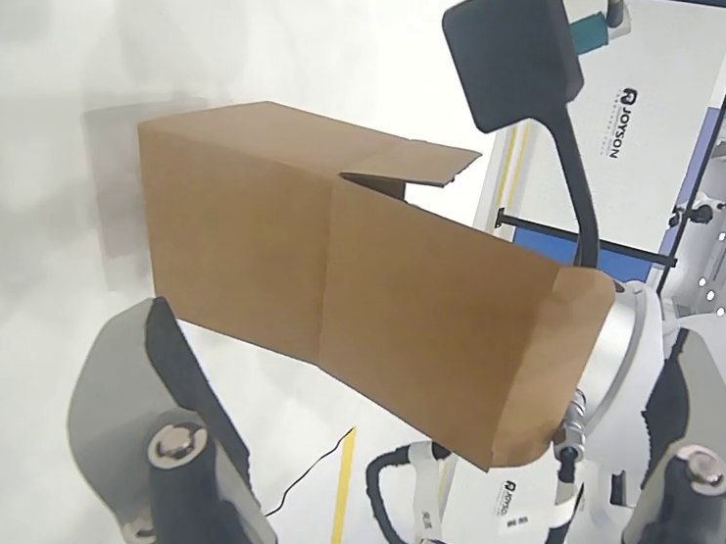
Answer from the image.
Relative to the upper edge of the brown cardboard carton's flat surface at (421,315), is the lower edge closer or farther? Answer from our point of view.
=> farther
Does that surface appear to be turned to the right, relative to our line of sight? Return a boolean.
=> false
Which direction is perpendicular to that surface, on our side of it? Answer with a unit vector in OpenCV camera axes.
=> [-0.62, 0.25, -0.74]
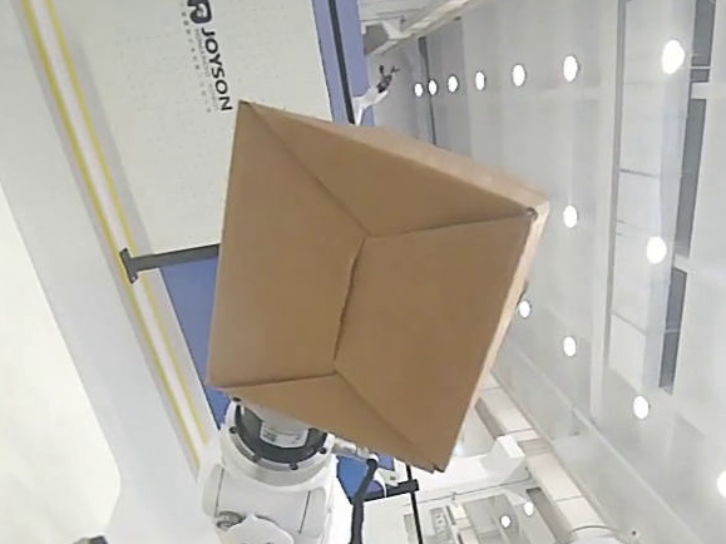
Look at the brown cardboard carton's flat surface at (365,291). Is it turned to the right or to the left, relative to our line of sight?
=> left
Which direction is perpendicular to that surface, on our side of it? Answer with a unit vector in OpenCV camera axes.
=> [-0.32, 0.10, -0.94]
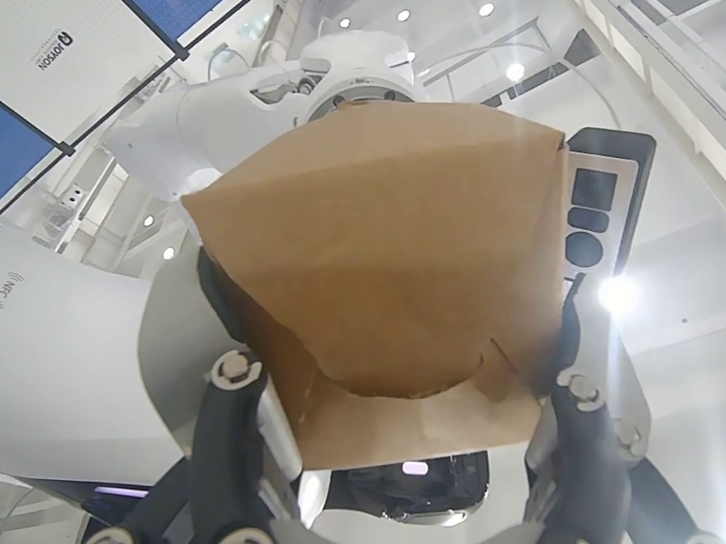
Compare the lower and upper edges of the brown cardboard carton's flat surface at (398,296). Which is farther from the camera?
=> lower
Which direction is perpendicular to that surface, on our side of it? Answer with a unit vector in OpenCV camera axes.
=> [-0.03, 0.41, -0.91]
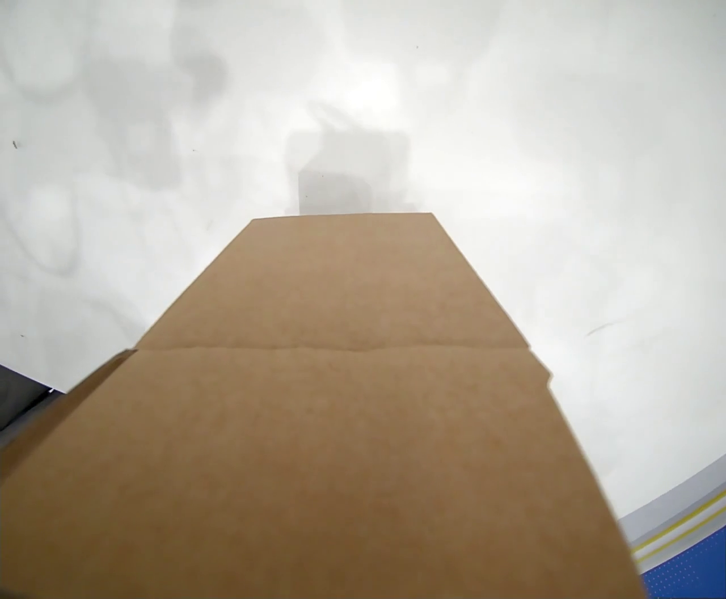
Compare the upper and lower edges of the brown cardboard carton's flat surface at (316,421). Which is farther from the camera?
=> upper
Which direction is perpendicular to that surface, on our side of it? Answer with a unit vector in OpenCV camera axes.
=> [0.01, -0.84, -0.55]
